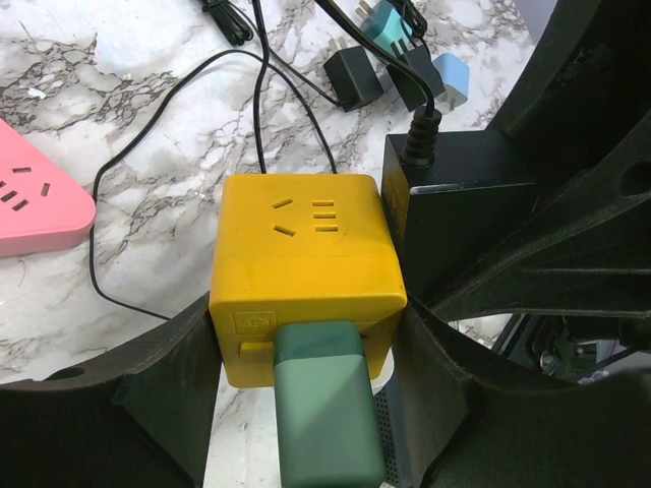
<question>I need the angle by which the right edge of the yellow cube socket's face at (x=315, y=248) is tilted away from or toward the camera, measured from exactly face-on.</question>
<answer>4 deg away.</answer>
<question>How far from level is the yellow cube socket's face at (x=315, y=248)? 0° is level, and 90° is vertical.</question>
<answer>41 deg.</answer>
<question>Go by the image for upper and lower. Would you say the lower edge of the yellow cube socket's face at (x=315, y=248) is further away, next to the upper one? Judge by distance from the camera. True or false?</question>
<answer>False.</answer>
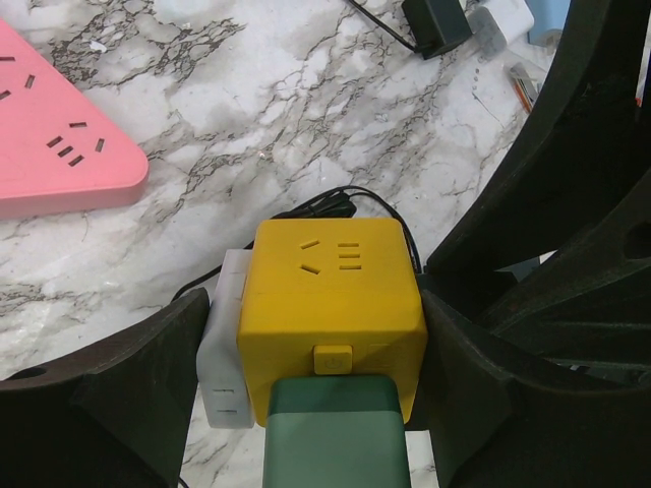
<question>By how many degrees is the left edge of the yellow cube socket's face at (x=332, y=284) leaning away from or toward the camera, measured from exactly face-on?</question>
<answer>1 deg toward.</answer>
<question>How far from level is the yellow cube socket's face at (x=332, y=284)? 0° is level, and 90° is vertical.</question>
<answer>51 deg.</answer>
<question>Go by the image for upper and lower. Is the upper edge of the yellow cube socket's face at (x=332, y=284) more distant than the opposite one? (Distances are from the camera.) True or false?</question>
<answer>True.</answer>
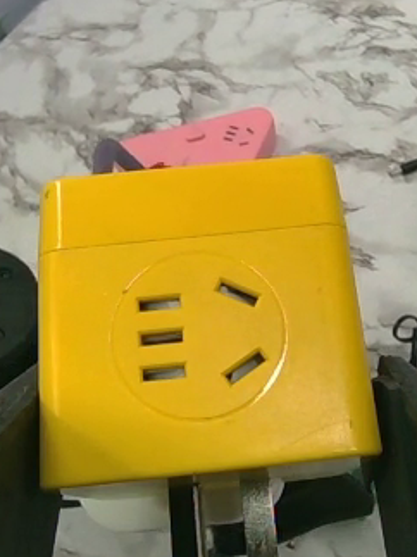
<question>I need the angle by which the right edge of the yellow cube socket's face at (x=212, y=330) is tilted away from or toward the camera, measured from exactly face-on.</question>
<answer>3 deg toward.</answer>
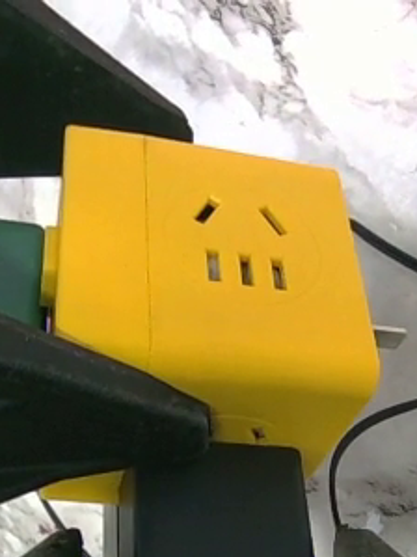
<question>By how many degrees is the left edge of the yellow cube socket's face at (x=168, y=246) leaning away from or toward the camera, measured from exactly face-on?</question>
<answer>13 deg toward.</answer>
